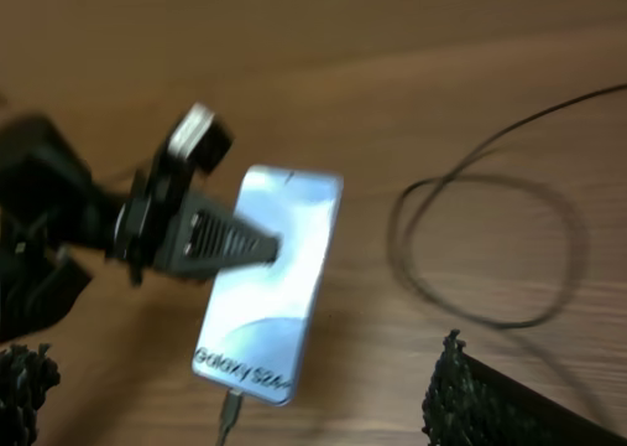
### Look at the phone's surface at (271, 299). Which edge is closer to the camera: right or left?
Right

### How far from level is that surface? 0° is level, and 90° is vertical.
13 degrees

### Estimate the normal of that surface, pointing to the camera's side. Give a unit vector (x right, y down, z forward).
[-0.13, -0.27, -0.95]

